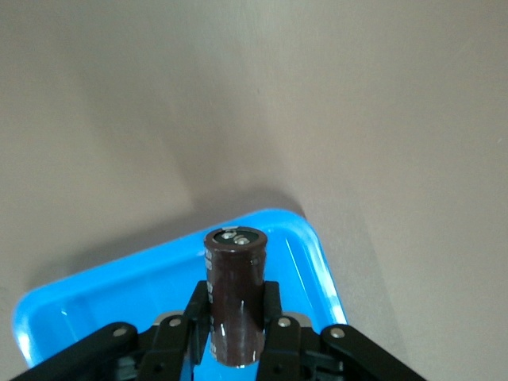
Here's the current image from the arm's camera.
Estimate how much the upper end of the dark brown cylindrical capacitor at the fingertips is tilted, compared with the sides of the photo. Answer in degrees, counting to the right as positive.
0
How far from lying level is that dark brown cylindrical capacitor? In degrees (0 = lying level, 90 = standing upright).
4 degrees
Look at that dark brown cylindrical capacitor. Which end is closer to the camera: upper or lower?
Upper
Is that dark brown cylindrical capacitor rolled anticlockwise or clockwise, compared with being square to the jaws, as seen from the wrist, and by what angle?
2 degrees clockwise
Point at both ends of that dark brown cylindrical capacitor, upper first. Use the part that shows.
column 236, row 227 and column 237, row 367
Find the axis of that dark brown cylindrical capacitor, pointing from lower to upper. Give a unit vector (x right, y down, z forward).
(0.01, -0.98, -0.20)
